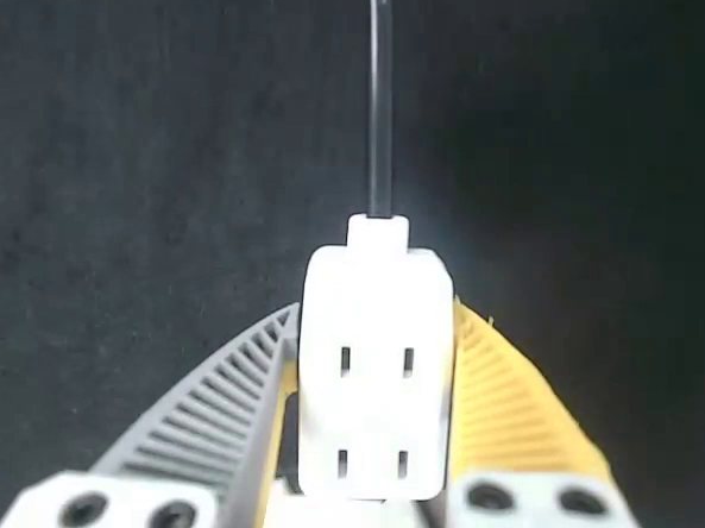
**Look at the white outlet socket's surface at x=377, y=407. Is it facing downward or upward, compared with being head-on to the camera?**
down

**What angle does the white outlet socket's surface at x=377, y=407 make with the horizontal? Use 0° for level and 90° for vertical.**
8°

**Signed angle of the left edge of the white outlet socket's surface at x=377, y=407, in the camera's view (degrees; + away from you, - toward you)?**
-2

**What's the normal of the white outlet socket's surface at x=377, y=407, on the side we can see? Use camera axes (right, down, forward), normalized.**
x=0.00, y=0.23, z=-0.97

